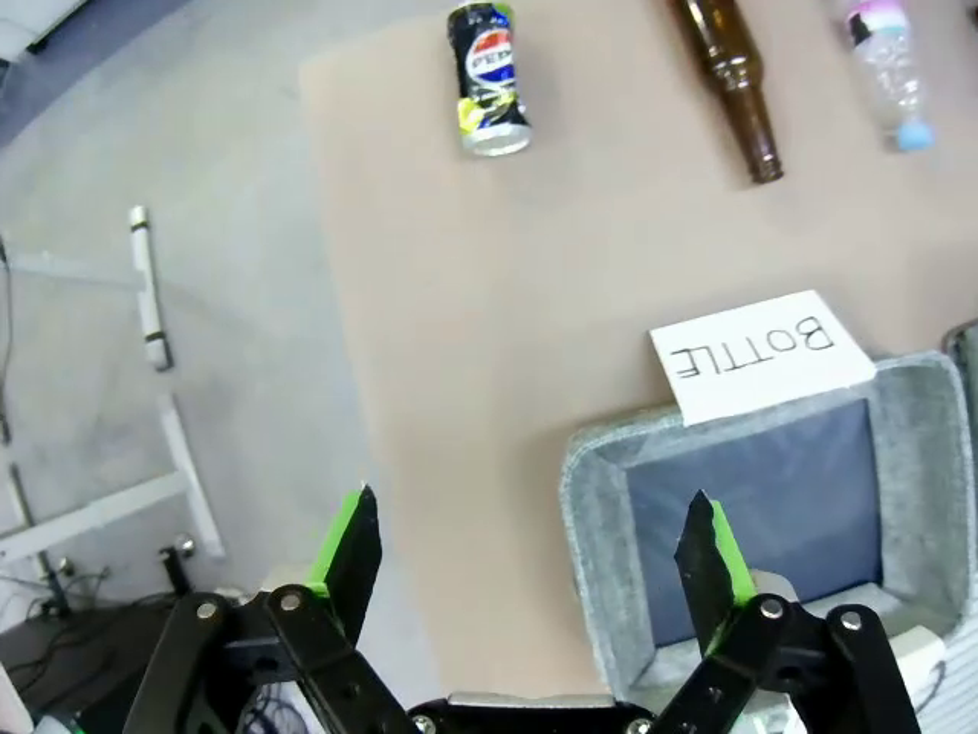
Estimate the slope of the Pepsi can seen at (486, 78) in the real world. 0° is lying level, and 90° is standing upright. 1°
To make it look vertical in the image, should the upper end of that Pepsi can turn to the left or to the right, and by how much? turn it right by 10°
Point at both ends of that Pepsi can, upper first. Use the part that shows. (472, 2) and (500, 155)
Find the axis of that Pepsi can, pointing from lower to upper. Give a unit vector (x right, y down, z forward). (-0.15, -0.99, -0.06)
